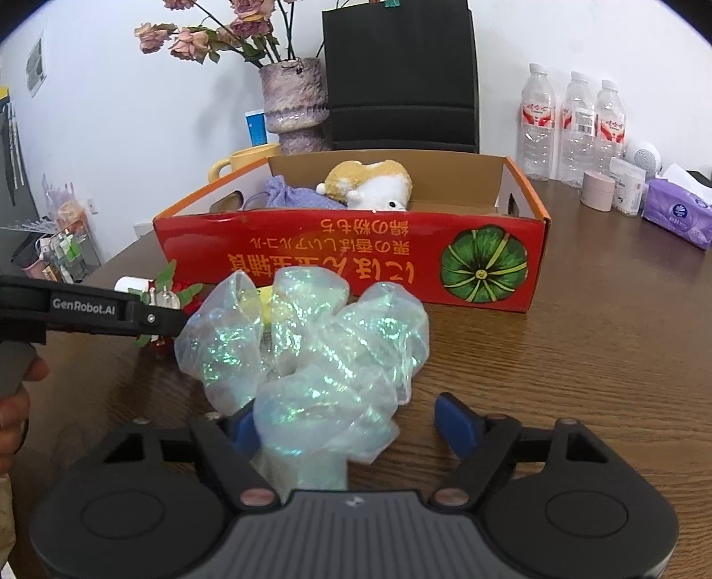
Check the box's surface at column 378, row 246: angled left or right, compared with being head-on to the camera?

left

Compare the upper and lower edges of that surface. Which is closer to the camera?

upper

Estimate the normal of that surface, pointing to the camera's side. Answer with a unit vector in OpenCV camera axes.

[-0.28, 0.60, -0.75]

